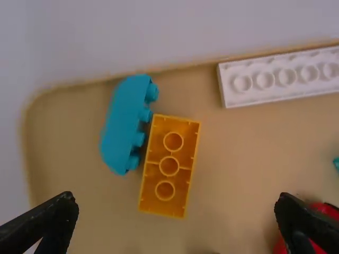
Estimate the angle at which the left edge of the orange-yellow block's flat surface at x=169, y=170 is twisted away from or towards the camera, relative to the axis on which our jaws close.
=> 1 degree away
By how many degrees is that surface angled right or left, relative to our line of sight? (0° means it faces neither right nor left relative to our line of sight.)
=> 2 degrees left
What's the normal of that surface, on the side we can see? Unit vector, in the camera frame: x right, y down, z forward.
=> x=-0.04, y=-0.04, z=-1.00
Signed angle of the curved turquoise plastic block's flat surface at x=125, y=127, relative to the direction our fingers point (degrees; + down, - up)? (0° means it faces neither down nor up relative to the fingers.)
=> -27
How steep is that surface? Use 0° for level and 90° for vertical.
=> 1 degree
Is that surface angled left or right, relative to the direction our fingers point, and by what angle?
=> 0 degrees
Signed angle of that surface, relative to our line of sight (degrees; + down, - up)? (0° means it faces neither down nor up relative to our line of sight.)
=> -2
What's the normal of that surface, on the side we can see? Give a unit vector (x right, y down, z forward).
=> x=-0.03, y=-0.03, z=-1.00
